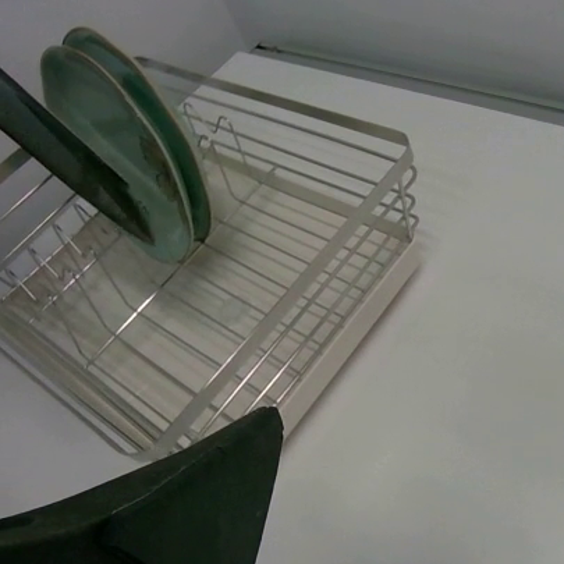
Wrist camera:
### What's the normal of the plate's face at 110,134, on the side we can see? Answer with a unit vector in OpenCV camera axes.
x=-0.66, y=0.39, z=-0.64

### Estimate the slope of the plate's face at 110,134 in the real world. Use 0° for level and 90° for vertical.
60 degrees

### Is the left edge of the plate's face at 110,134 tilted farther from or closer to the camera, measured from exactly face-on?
Farther from the camera

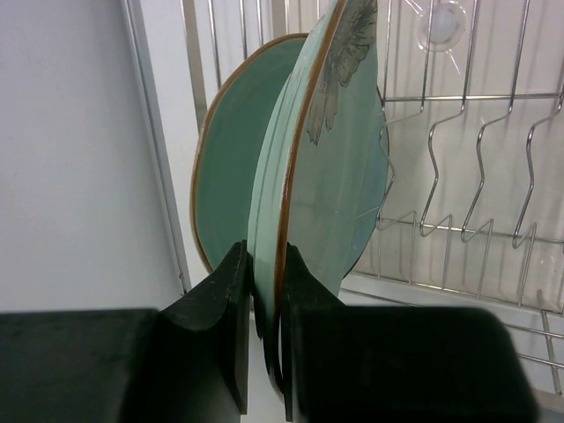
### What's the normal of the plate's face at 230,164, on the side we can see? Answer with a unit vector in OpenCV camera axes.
x=0.51, y=0.22, z=-0.83

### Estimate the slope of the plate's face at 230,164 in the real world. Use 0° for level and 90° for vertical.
62 degrees

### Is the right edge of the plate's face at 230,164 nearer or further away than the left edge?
Further away

